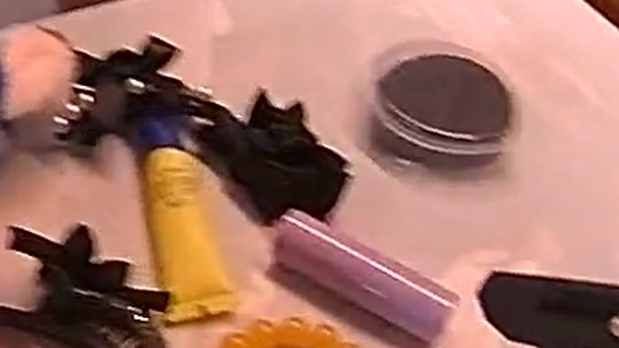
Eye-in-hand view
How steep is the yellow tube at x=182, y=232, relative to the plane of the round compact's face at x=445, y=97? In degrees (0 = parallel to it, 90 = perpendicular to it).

5°.

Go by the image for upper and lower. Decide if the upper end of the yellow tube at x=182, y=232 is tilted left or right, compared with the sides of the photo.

Left.

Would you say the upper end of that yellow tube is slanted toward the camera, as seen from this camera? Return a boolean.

False

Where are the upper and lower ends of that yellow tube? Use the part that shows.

x=159, y=144 and x=205, y=320

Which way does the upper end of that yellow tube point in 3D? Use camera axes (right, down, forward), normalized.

x=-0.29, y=-0.79, z=0.55

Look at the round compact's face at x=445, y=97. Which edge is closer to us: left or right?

Left.

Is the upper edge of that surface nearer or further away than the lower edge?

Further away.

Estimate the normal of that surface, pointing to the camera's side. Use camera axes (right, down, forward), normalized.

x=0.14, y=-0.67, z=-0.73

